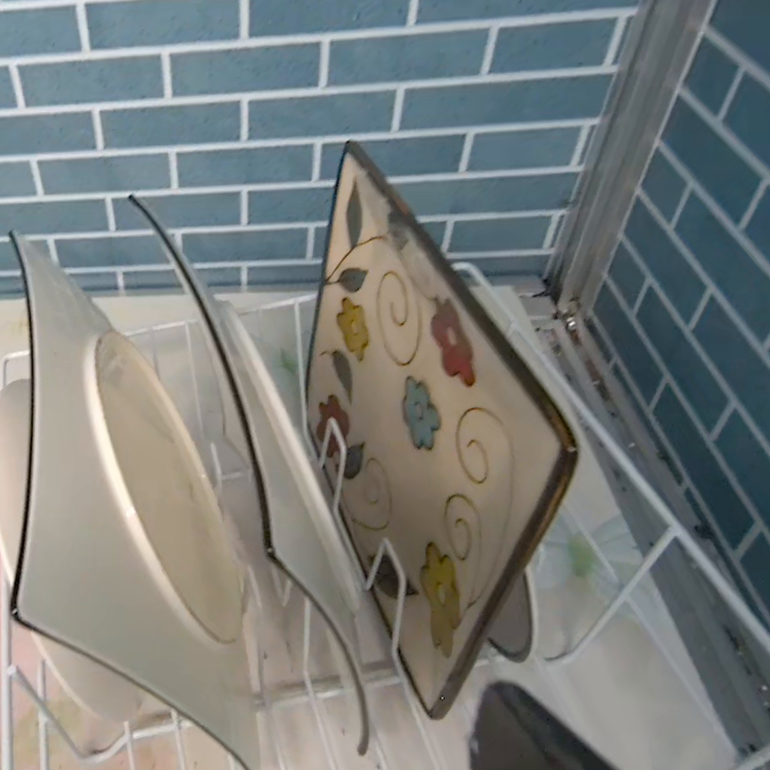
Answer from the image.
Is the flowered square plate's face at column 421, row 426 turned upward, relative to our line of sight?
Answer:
no
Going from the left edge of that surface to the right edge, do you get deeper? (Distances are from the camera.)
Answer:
no
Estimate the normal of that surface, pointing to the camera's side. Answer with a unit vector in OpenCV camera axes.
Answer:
(-0.92, 0.14, -0.38)
